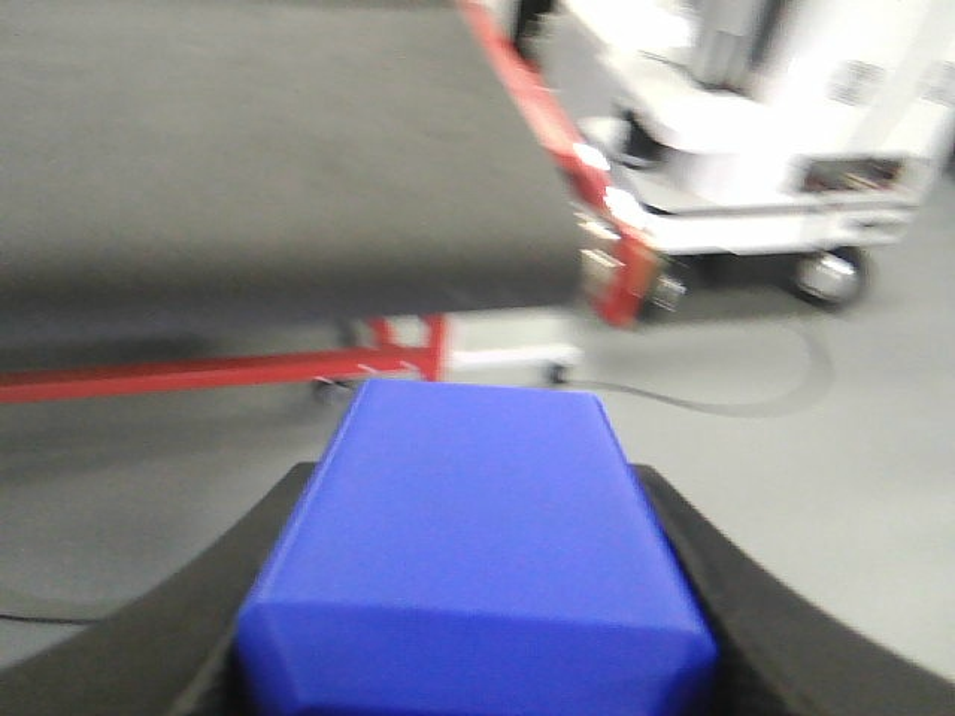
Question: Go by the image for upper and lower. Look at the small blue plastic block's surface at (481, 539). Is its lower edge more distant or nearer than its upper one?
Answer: nearer

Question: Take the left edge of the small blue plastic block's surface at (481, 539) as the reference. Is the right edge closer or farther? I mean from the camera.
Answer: farther

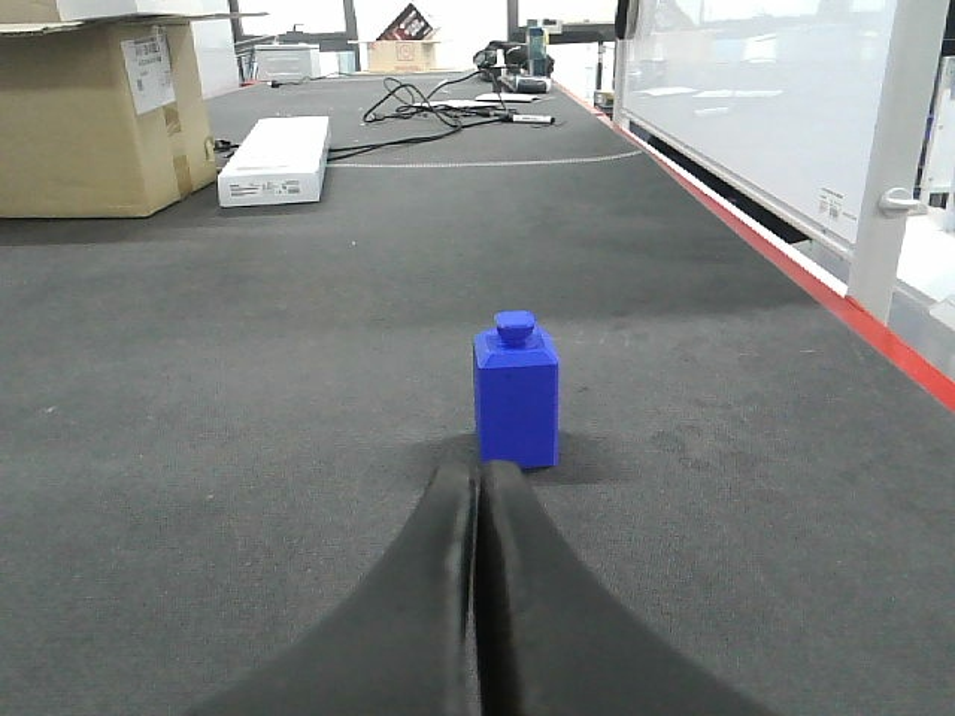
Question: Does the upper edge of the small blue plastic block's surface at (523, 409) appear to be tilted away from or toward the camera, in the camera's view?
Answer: toward

